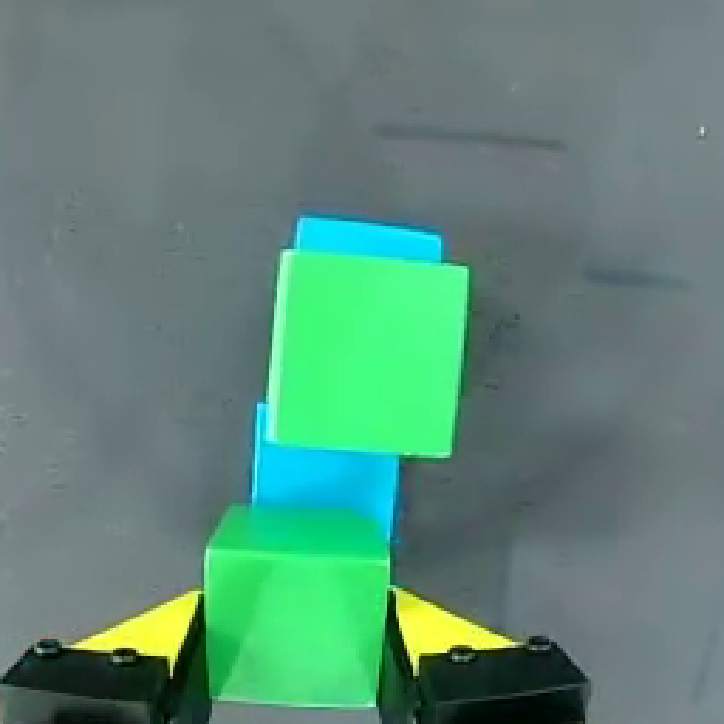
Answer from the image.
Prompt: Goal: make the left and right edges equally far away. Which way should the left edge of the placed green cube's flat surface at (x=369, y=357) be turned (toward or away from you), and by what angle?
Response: Turn it 5 deg away from me

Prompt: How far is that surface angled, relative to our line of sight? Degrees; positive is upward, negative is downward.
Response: -2

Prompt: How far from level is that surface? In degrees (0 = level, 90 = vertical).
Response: 1 deg

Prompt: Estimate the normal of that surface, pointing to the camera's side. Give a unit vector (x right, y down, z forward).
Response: [0.08, 0.04, -1.00]

